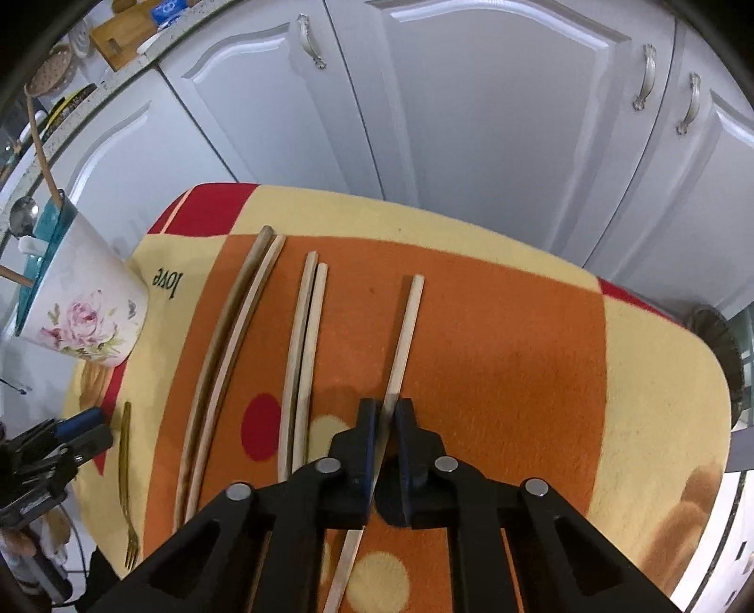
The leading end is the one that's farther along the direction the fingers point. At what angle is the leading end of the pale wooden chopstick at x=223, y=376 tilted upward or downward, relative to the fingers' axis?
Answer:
Upward by 57°.
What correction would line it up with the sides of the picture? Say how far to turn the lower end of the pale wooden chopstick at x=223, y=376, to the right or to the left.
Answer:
Turn it to the right by 18°.
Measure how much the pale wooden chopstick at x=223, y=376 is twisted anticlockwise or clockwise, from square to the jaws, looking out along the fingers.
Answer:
Clockwise by 17°.
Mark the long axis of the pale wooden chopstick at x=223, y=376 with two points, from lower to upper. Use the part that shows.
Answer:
x=190, y=523 and x=282, y=235
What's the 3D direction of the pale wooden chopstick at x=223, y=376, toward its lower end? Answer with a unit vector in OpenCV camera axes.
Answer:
x=-0.26, y=0.89, z=-0.39
